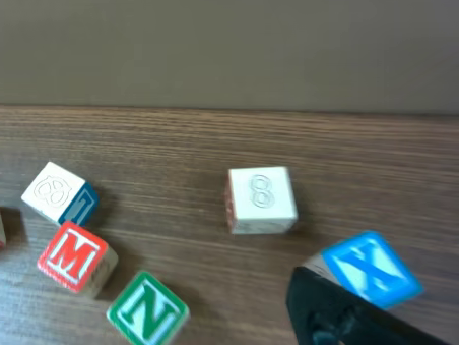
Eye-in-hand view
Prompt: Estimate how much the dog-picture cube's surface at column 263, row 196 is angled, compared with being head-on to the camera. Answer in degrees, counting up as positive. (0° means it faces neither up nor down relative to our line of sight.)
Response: 21

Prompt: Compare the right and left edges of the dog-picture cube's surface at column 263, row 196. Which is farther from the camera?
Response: the right edge

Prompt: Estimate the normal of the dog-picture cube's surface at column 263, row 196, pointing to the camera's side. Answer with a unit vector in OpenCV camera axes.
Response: [0.10, -0.42, -0.90]

